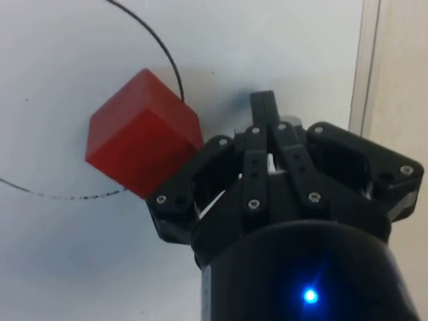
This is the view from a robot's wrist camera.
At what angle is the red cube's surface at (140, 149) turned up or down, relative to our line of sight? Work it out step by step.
Normal (right, down, forward): (0.12, 0.57, -0.82)
Result: 33 deg down
